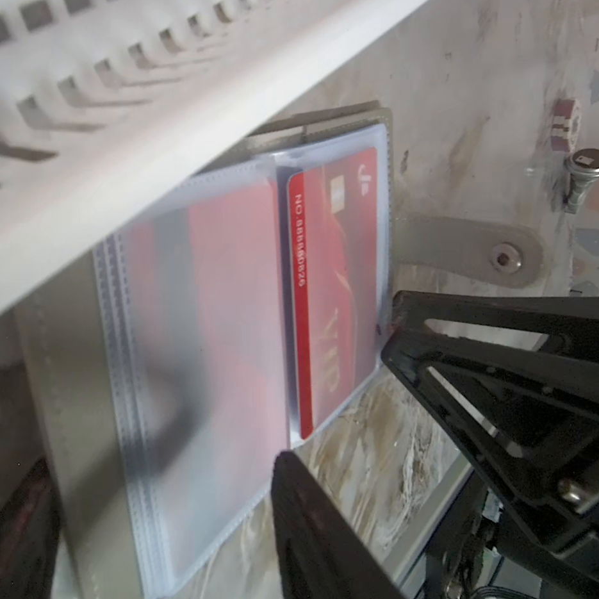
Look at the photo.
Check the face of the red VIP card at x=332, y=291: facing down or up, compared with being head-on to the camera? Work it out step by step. Normal (right, down, forward): [0.83, 0.20, -0.52]
Result: Down
